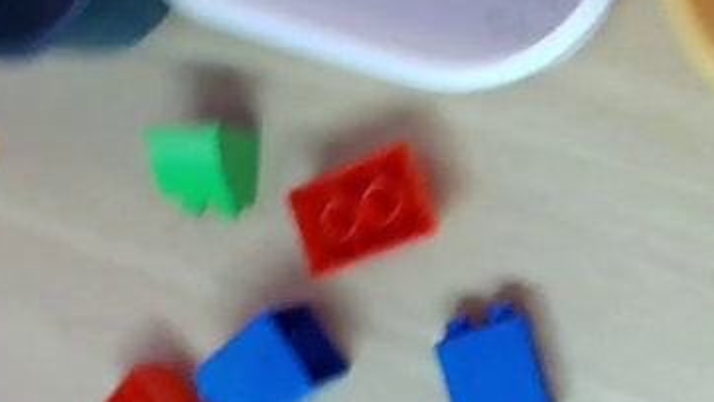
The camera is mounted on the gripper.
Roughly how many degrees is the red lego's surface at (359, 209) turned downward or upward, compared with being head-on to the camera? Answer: 1 deg downward
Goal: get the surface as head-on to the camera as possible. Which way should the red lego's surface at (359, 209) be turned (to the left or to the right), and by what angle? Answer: turn it 19 deg to the right
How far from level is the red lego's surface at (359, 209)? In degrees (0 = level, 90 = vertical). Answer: 4 deg
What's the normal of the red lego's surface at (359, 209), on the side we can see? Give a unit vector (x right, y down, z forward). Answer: x=-0.33, y=0.01, z=-0.94
